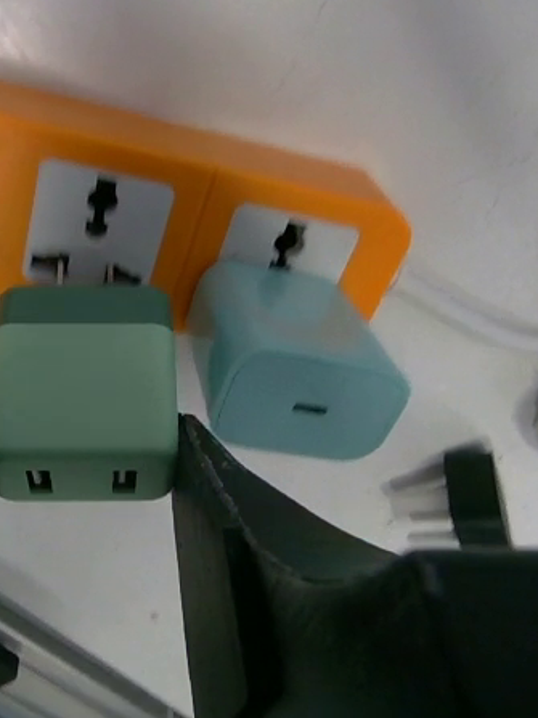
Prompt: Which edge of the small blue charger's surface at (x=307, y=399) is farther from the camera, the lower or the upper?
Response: lower

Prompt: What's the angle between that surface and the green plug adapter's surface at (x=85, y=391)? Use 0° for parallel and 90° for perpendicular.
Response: 54°

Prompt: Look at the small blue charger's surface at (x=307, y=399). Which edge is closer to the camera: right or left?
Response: left

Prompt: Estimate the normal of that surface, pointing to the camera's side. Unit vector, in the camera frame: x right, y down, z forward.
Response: (0.18, 0.57, -0.80)

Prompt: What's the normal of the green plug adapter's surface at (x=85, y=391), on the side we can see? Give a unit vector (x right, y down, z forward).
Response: (0.24, -0.32, -0.92)

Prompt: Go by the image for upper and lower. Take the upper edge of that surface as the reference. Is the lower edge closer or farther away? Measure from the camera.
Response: closer

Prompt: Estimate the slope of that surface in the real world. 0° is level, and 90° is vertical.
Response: 53°

